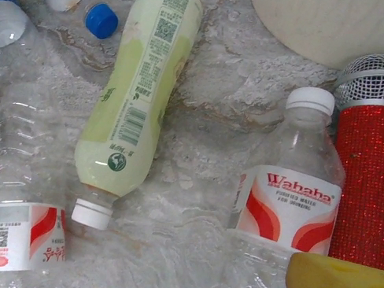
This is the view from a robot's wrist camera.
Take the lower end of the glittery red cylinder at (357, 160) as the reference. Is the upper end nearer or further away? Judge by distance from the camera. further away
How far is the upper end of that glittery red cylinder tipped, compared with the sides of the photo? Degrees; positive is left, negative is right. 0
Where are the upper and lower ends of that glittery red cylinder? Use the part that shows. (357, 57) and (357, 264)
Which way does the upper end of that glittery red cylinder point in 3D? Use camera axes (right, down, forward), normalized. (0.11, -0.96, 0.27)
